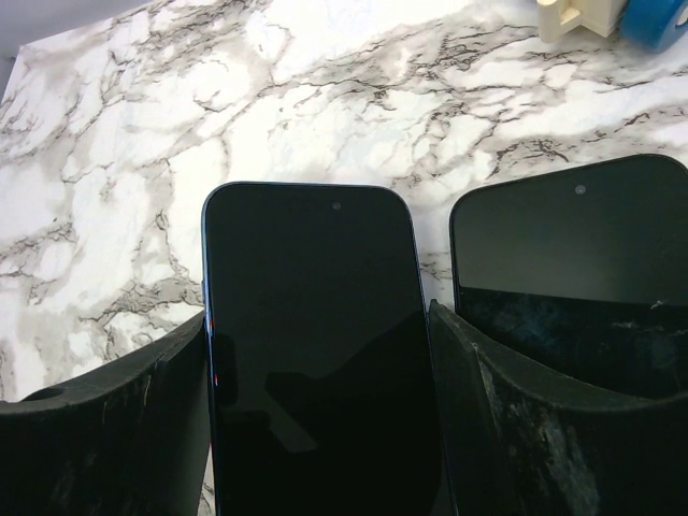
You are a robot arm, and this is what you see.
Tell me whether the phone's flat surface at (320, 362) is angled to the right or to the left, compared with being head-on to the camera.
to the right

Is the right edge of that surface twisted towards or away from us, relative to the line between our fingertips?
away from us

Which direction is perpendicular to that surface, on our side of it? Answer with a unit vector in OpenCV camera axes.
(0.28, -0.26, -0.93)

